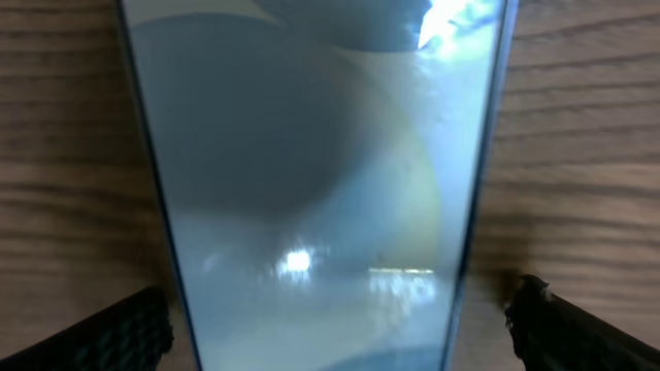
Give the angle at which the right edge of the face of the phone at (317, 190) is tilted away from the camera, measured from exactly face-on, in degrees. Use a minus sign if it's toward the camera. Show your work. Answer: Normal (right, down, forward): [-0.01, 0.36, -0.93]
Result: -3
